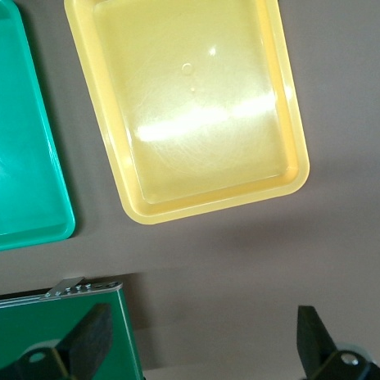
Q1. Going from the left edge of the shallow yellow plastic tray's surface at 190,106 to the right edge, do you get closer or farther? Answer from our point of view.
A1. closer

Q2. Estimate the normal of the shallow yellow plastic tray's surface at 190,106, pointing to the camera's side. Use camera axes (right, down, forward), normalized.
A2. (-0.15, 0.15, -0.98)

